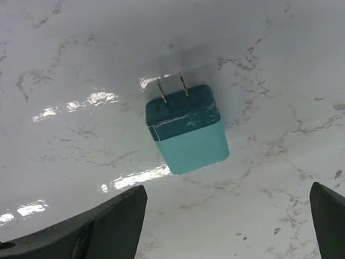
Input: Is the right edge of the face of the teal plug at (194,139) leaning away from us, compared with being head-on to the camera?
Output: Yes
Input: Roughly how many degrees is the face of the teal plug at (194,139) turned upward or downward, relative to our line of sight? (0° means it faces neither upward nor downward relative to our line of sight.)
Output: Down by 36°
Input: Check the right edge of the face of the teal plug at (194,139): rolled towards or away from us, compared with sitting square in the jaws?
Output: Away
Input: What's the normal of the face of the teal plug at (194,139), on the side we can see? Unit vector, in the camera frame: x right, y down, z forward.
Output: (0.08, 0.56, -0.83)
